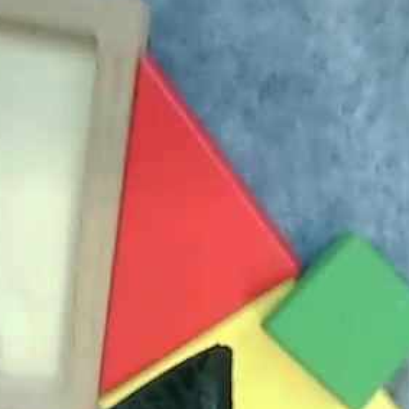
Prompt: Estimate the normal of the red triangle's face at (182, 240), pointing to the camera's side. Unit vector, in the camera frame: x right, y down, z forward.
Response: x=-0.16, y=0.27, z=-0.95

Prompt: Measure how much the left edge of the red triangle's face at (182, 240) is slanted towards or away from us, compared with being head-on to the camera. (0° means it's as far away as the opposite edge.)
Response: away by 11°

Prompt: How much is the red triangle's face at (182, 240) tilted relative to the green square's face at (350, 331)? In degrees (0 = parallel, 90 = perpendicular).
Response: 8°

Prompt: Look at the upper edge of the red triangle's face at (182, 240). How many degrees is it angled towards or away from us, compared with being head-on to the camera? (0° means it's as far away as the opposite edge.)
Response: towards by 19°

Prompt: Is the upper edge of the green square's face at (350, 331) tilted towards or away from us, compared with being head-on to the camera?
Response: towards

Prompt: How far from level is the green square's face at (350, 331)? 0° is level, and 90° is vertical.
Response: 7°

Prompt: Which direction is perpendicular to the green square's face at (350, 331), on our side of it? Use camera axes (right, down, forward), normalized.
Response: x=-0.09, y=0.15, z=-0.99

